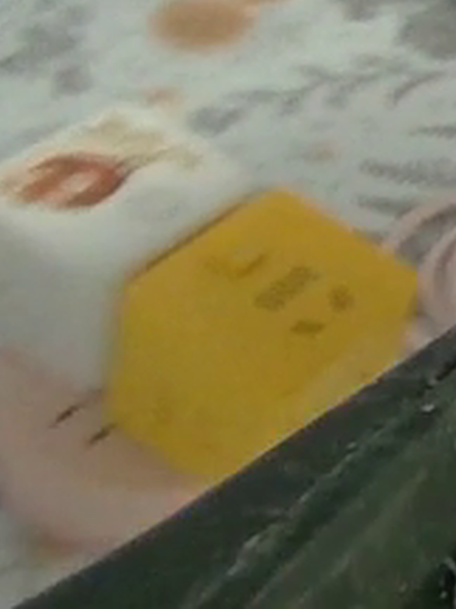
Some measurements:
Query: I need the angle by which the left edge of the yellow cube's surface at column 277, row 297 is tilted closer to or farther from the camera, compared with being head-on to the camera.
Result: 7° closer
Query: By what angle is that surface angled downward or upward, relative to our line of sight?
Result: 37° up
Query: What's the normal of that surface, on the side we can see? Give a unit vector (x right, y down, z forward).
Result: x=0.08, y=-0.60, z=-0.80
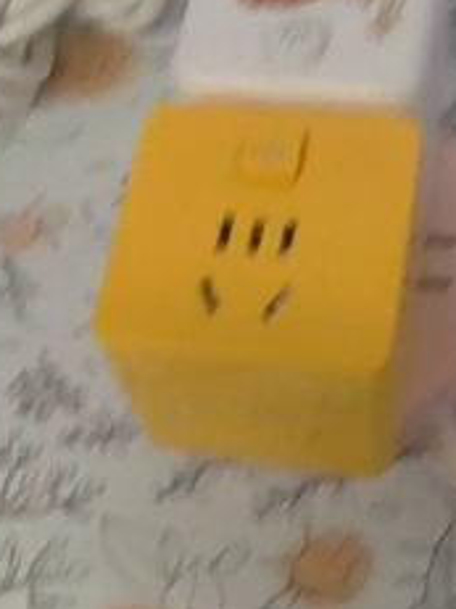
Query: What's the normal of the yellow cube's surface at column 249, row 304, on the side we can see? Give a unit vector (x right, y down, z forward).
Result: x=-0.13, y=-0.45, z=-0.88
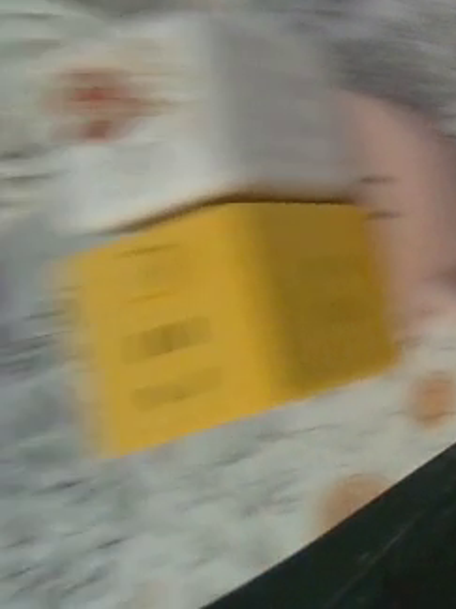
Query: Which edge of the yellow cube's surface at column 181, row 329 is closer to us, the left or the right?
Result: Right
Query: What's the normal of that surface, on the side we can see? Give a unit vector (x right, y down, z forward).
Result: x=-0.67, y=0.09, z=-0.74
